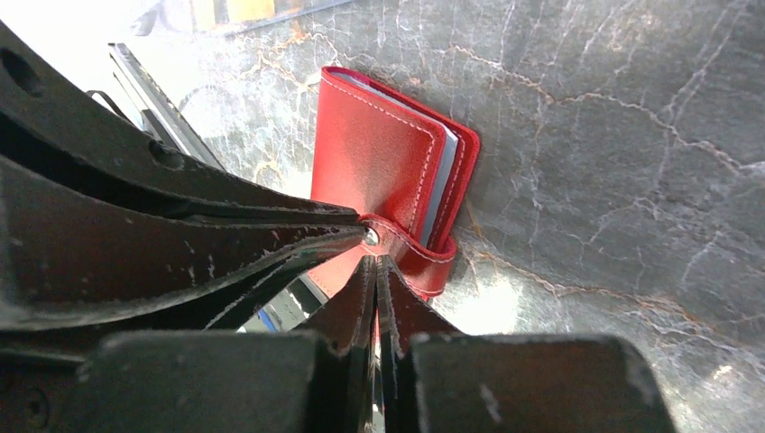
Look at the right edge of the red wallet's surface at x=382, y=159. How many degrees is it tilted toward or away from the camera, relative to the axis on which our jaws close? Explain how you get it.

Normal (right, down, forward): [-0.73, 0.25, -0.64]
Line between the fingertips: [1.00, 0.00, 0.00]
Result: 47° toward

